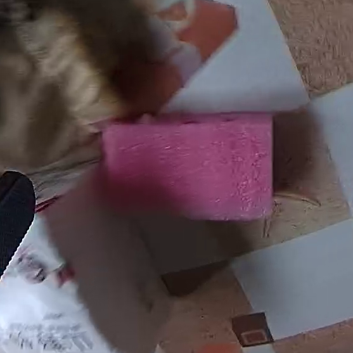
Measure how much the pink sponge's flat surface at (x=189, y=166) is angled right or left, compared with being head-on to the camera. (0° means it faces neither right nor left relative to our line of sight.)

12 deg left.

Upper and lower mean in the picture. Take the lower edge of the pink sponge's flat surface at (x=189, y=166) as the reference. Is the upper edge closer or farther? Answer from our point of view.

Closer.

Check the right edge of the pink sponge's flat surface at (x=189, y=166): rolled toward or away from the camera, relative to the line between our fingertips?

Toward.

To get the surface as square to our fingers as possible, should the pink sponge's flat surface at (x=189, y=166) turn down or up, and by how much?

Turn it 7 deg down.

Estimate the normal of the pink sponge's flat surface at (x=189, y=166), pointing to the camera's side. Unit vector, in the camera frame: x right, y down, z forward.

[-0.22, 0.41, -0.89]

